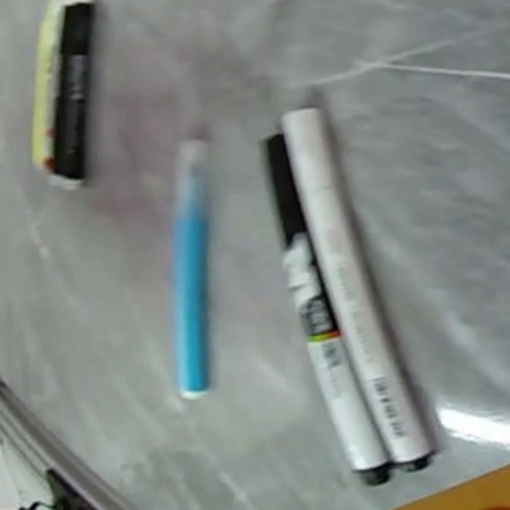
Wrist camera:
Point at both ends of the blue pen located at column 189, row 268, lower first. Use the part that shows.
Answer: column 195, row 397 and column 196, row 139
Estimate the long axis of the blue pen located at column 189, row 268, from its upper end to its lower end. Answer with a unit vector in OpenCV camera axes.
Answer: x=-0.08, y=0.95, z=0.31
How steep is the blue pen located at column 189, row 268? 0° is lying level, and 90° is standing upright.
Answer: 1 deg.
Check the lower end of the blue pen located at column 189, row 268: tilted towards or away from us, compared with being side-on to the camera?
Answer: Away.
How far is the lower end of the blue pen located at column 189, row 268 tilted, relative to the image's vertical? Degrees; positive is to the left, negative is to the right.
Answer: 0
